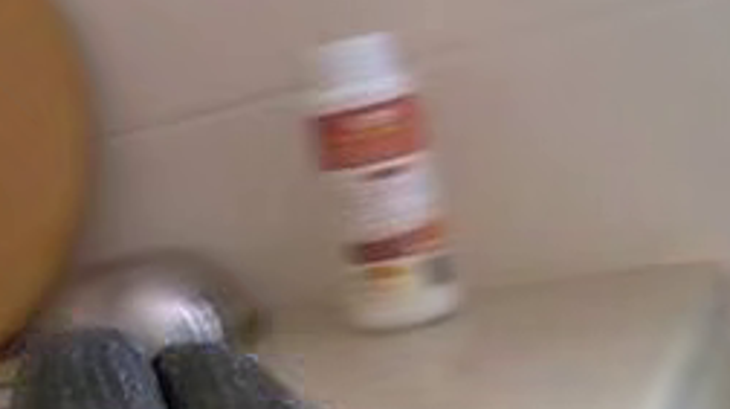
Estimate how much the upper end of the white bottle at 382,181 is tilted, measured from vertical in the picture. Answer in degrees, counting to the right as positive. -13
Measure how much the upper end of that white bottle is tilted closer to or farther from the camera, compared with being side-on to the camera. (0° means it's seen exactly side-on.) 1 deg closer
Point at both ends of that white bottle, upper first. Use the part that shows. 349,37 and 414,324
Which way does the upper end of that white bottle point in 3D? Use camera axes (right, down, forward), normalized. [-0.22, -0.98, -0.03]
